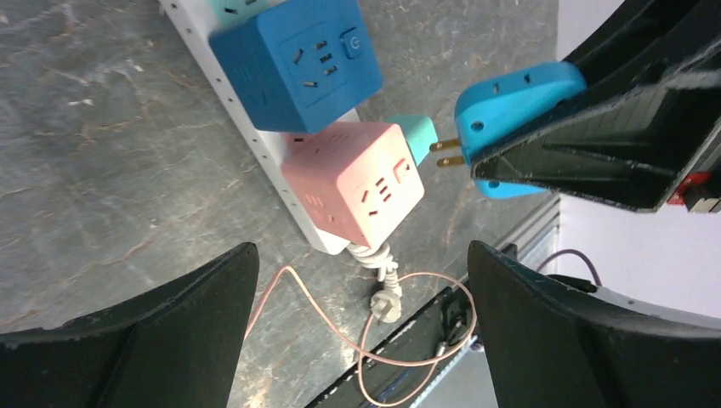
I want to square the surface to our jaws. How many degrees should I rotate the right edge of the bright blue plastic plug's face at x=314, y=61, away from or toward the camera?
Turn it toward the camera by 42°
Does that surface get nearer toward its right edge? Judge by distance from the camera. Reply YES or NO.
NO
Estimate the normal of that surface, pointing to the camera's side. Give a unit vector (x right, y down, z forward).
(0.66, 0.17, -0.73)
